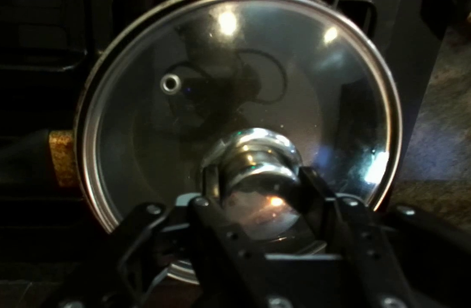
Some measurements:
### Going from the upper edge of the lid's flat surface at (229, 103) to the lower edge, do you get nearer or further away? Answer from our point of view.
Further away.

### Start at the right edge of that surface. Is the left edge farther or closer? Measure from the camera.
Closer.

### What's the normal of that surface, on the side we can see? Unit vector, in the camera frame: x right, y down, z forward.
[0.18, 0.45, -0.87]

